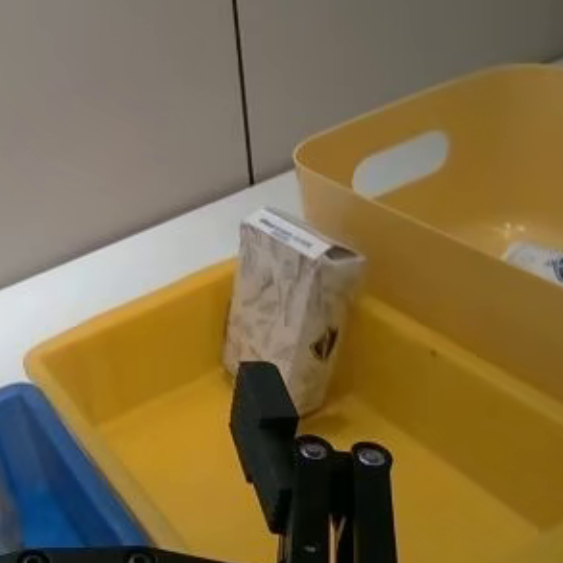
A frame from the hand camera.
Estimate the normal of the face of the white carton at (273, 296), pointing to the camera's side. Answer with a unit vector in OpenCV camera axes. x=-0.77, y=0.17, z=-0.61
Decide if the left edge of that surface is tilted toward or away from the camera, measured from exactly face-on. away
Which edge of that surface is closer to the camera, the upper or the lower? the upper edge
